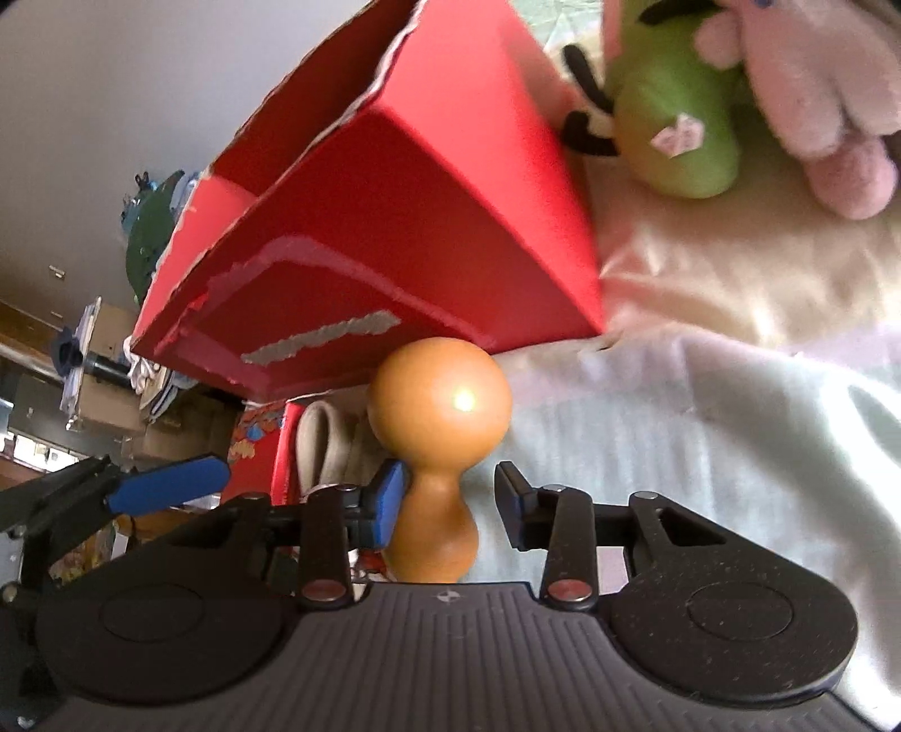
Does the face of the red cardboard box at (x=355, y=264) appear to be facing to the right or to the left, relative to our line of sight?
Left
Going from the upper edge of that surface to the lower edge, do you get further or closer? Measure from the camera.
Further
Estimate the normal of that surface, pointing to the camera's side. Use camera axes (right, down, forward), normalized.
[-0.08, 0.92, -0.38]
